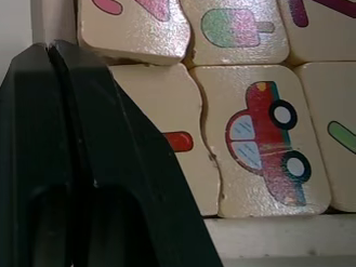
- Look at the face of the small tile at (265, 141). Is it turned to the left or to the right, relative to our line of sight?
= to the right
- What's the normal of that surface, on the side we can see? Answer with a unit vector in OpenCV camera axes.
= x=0.37, y=-0.11, z=-0.92
